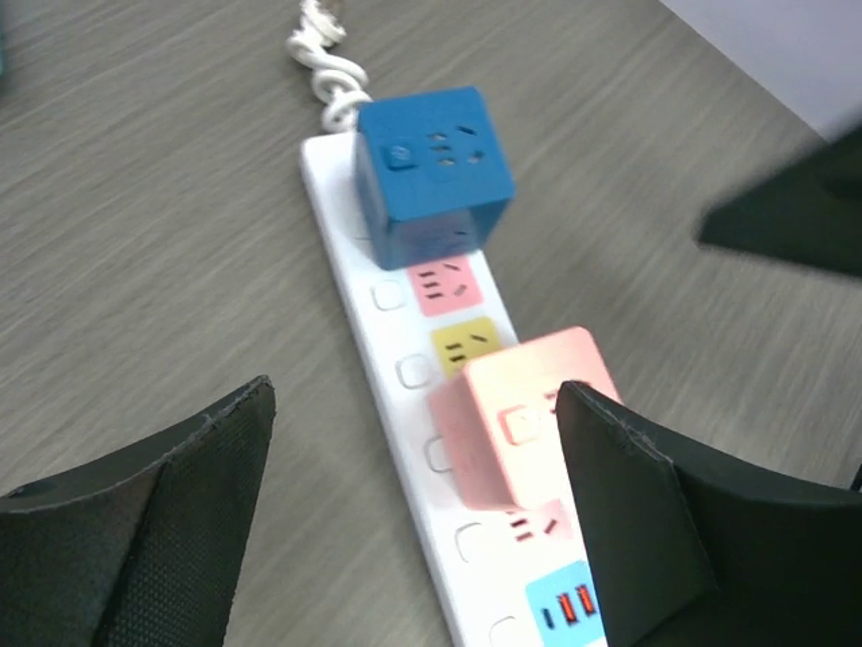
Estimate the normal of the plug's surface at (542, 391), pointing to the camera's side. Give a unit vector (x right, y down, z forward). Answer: x=0.22, y=-0.35, z=-0.91
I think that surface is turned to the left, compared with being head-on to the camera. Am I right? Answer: no
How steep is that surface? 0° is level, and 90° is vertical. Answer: 1 deg
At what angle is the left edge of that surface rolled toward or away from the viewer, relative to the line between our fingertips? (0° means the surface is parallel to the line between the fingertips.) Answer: toward the viewer by 12 deg
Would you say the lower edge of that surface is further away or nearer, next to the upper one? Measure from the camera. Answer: nearer
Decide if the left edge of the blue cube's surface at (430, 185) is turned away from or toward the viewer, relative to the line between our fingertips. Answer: toward the viewer
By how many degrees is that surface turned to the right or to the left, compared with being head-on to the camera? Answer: to the right by 11 deg
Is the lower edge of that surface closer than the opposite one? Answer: yes
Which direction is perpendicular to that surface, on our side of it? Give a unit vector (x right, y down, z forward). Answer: x=0.16, y=-0.25, z=-0.95
